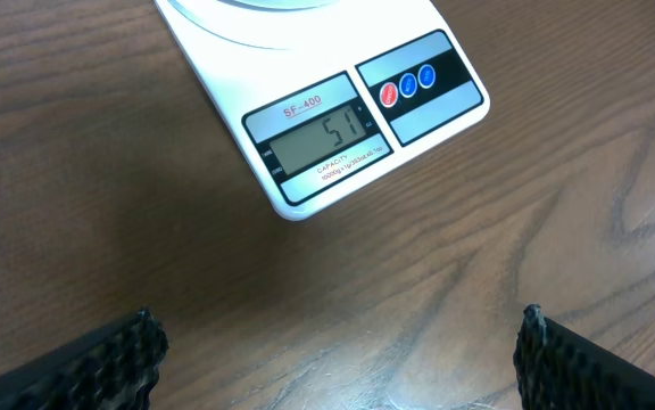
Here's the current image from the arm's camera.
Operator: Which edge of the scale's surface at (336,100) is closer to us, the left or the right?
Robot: Left.
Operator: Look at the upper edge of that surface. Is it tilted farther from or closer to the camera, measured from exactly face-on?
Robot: Farther.
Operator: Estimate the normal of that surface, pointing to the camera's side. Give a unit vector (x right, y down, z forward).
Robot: [0.18, -0.18, -0.97]
